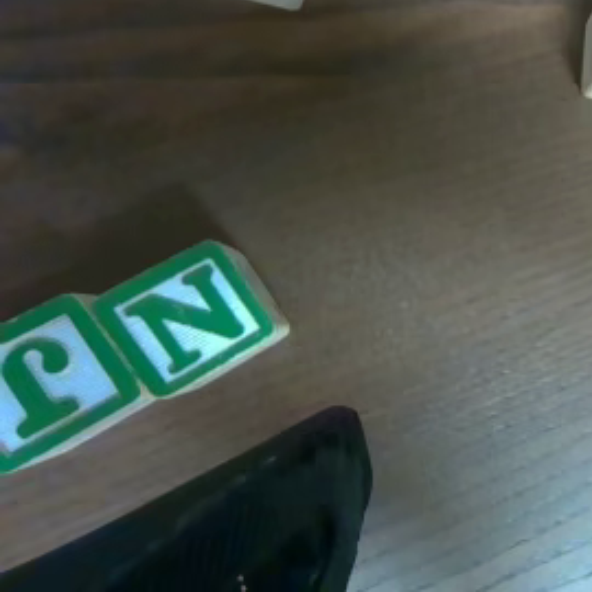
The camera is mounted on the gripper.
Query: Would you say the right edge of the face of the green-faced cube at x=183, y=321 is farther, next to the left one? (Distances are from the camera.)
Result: No.
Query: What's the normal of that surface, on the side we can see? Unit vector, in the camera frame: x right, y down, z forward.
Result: [-0.13, -0.04, -0.99]
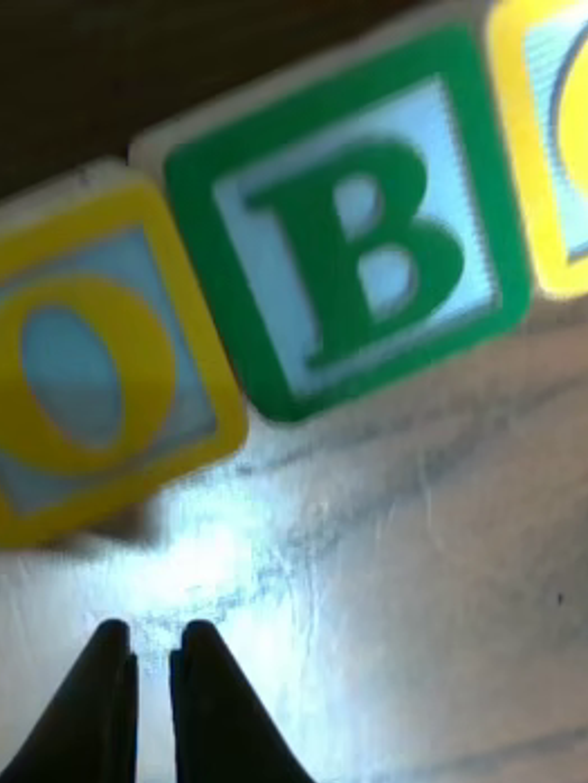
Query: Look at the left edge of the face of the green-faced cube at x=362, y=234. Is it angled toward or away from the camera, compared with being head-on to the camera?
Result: Toward the camera.
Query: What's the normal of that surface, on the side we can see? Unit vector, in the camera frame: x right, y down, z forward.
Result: [0.29, 0.32, -0.90]
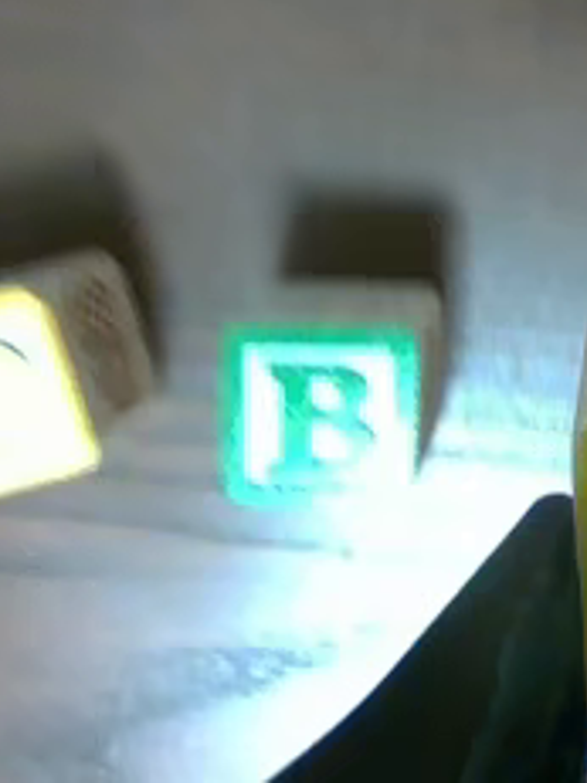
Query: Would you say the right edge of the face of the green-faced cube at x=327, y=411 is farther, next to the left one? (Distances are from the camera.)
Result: No.
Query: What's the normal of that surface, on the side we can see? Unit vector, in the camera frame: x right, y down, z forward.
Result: [-0.21, 0.33, -0.92]
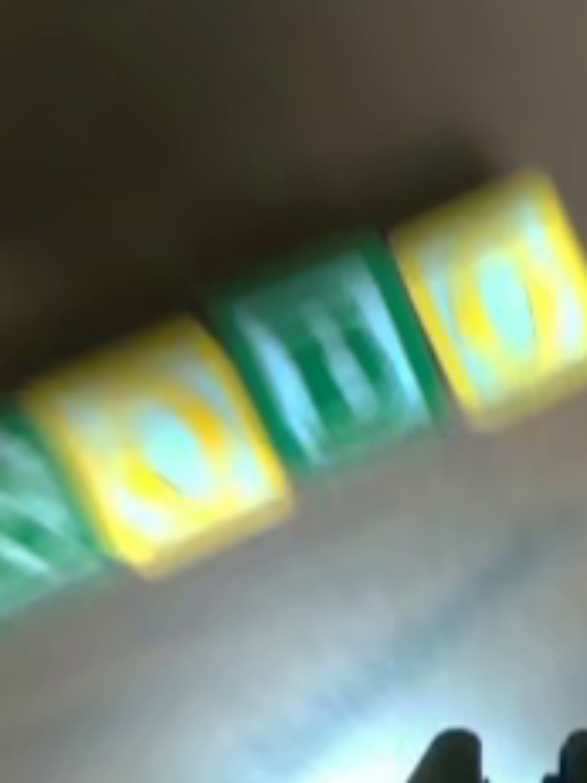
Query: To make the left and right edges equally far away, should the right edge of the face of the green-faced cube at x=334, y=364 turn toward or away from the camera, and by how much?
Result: Turn it 3 degrees toward the camera.
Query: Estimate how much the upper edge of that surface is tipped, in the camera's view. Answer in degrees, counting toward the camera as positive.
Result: 0
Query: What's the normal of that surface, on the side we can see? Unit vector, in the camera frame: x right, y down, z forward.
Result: [0.02, 0.02, -1.00]
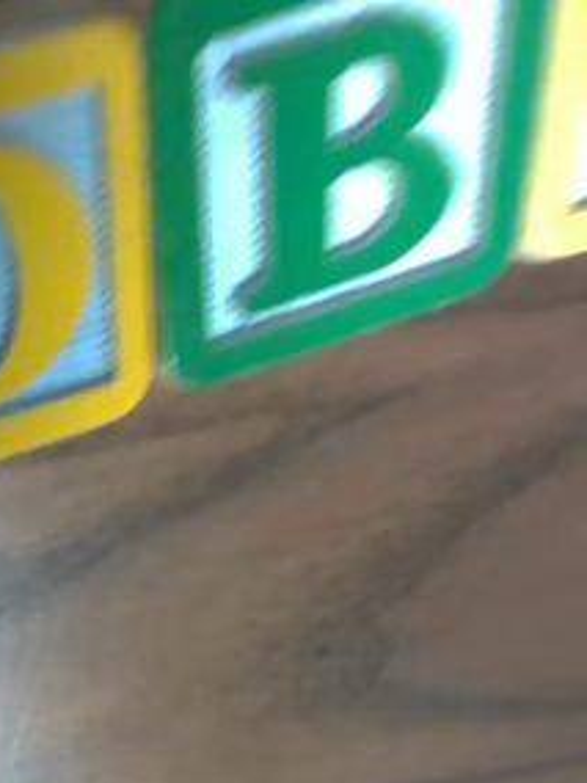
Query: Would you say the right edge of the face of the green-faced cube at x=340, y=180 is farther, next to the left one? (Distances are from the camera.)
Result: Yes.
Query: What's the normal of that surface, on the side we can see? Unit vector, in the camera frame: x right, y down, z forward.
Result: [0.63, 0.34, -0.70]
